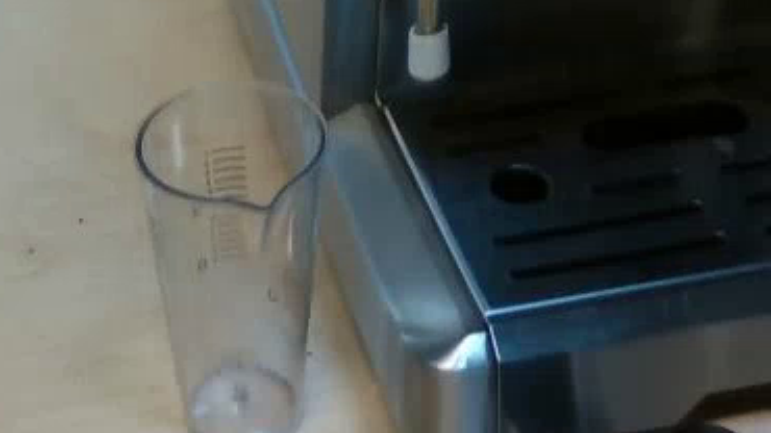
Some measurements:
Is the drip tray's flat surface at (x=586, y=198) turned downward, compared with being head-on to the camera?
Nope
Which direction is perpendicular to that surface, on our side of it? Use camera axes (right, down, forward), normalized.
[0.06, -0.77, -0.64]
